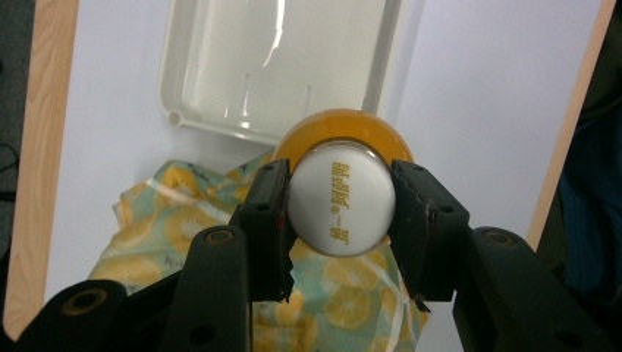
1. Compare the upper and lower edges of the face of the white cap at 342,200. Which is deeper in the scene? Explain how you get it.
Normal (right, down, forward): [-0.10, 0.16, -0.98]
Result: the lower edge
